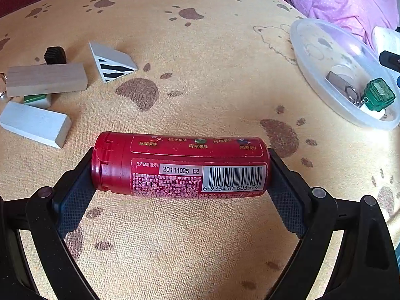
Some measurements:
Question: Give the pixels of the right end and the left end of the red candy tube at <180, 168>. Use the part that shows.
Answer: <269, 168> and <91, 159>

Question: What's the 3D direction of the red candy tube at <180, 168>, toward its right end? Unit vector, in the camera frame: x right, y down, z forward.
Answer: (0.99, 0.04, 0.12)

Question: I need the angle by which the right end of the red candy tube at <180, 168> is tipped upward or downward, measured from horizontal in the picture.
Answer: 3 degrees down.

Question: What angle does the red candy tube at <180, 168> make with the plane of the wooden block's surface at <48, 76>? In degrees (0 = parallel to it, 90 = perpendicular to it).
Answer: 25 degrees.

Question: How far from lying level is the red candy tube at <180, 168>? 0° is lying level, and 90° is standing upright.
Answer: 0 degrees.

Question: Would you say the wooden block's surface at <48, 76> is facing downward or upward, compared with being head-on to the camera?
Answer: Up.

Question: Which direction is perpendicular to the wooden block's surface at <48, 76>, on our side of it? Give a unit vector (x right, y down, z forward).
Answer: (0.53, -0.48, -0.70)

